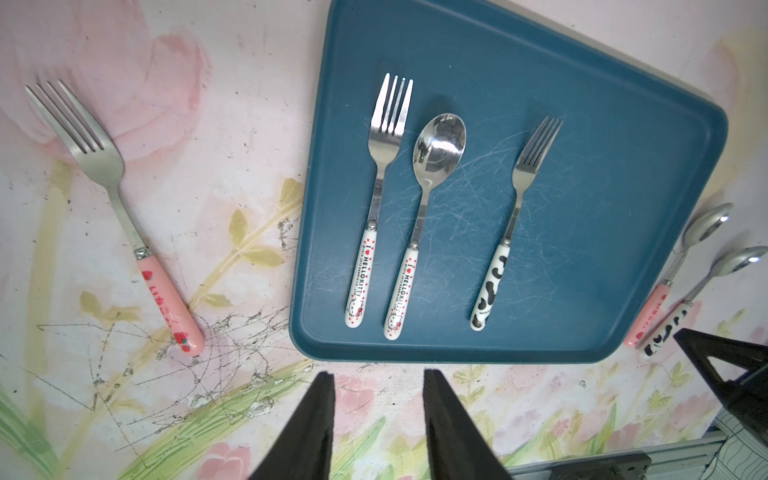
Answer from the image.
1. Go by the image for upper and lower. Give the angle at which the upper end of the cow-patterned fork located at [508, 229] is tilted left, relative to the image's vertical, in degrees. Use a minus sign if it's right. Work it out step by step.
Ends: upper [544, 116]; lower [476, 330]
Result: -18
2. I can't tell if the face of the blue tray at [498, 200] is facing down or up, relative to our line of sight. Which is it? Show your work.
Normal (right, down, forward): (0.22, 0.34, -0.91)
Result: Down
